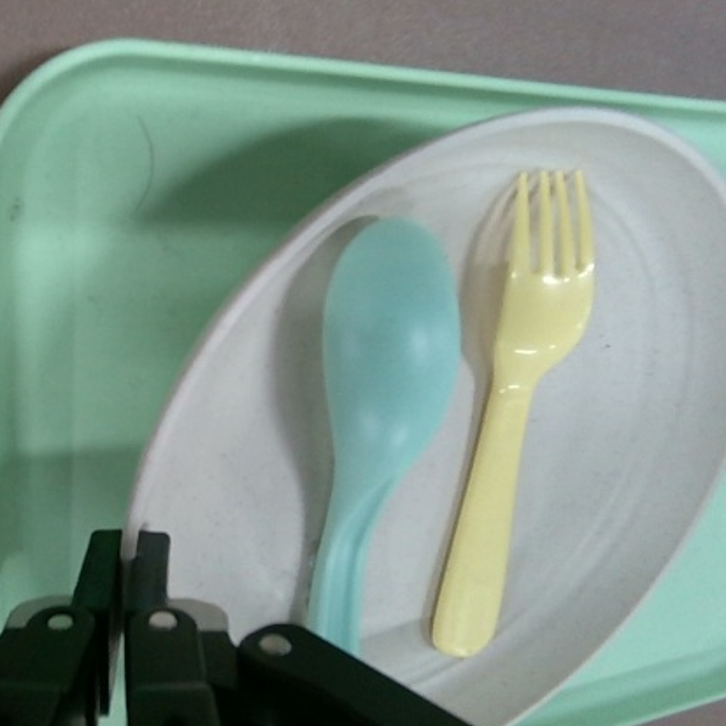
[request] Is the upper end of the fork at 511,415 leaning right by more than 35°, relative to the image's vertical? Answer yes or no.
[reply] no
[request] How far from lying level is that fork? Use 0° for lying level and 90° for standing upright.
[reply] 5°
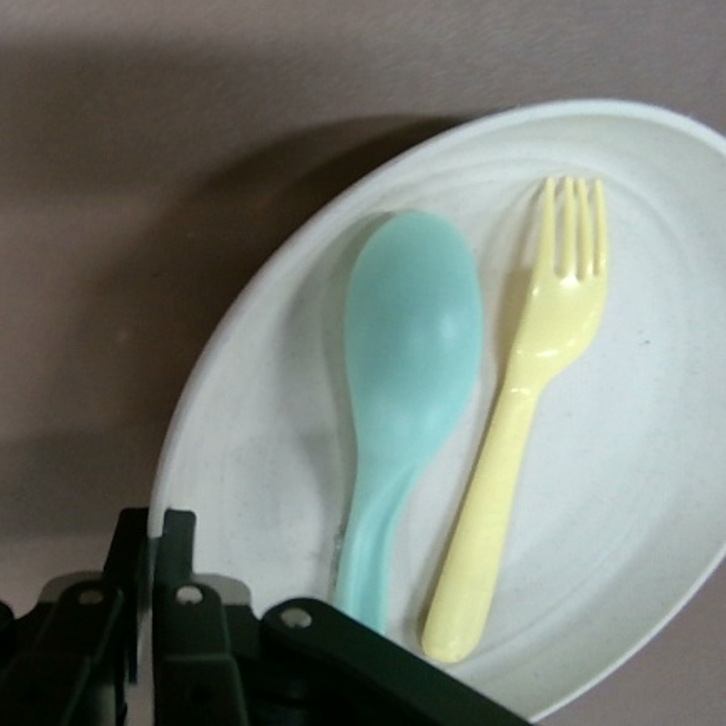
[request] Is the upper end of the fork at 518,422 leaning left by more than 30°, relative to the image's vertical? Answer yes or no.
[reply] no
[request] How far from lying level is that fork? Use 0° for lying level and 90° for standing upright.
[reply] 4°
